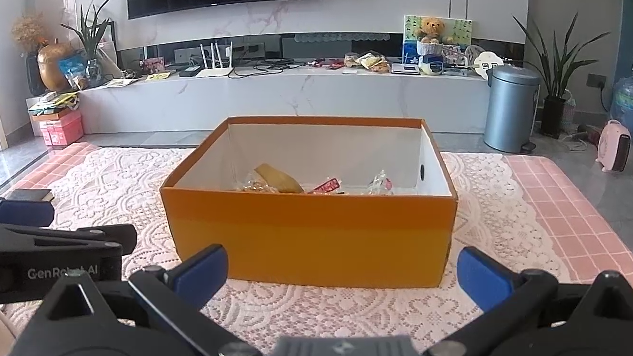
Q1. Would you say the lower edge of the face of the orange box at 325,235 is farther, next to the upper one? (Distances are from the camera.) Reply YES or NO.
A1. YES

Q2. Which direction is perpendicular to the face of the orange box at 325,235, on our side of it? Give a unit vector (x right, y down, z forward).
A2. (-0.12, 0.49, -0.87)

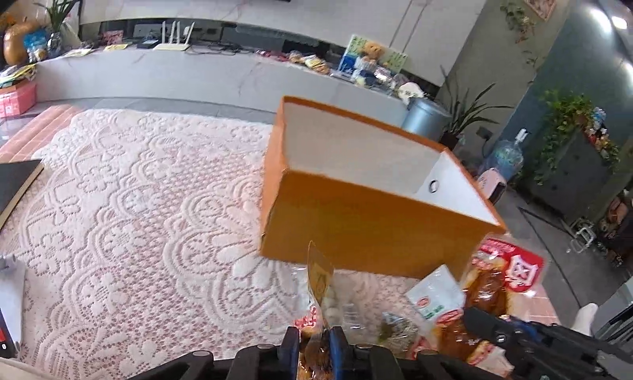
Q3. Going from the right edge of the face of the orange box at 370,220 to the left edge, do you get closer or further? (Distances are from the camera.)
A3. Closer

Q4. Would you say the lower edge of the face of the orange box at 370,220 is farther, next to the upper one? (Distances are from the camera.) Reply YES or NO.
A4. YES

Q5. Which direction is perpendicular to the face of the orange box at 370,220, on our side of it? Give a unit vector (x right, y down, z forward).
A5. (0.09, 0.60, -0.80)

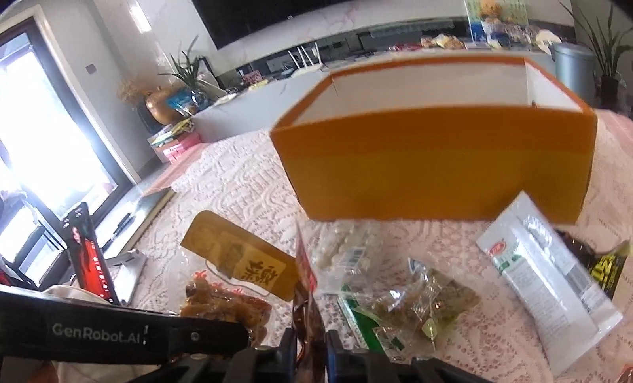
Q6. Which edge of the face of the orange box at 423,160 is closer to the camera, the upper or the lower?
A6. The upper edge

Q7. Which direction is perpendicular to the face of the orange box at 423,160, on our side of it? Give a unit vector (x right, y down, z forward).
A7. (-0.30, 0.61, -0.73)

